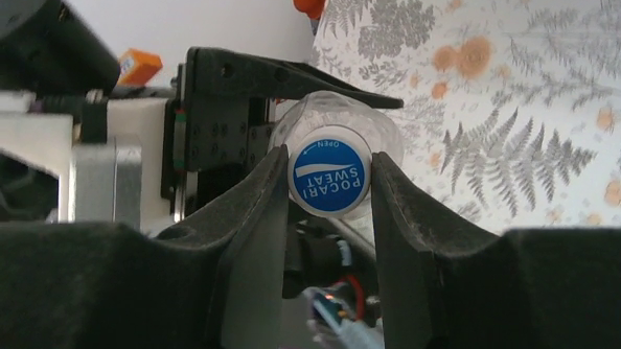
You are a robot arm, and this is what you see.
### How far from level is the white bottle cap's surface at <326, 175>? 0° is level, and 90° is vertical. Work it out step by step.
Normal (right, down, forward): [-0.10, 0.20, -0.97]
Up: [-0.85, -0.11, -0.52]
Result: 55 degrees

